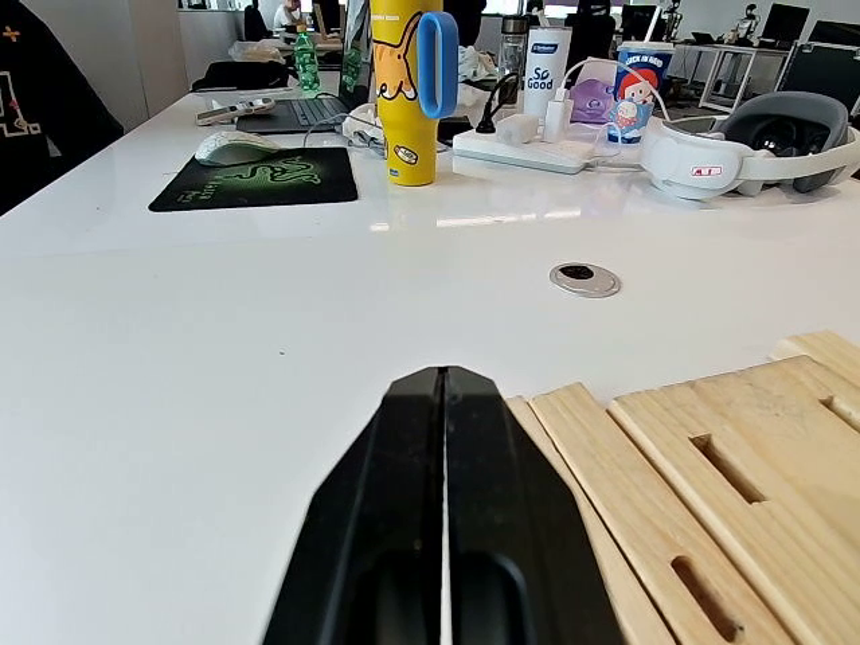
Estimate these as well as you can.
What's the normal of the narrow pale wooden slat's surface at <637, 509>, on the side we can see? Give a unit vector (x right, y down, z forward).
(0.01, -0.83, -0.56)

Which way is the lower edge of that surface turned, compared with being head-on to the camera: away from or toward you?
toward me

